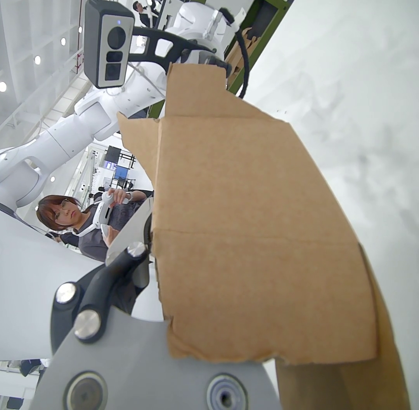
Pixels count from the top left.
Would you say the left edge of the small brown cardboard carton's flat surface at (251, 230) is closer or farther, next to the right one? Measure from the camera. Closer
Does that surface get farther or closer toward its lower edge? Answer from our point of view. Closer
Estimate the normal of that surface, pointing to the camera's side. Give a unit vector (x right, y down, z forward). x=0.22, y=-0.54, z=-0.81
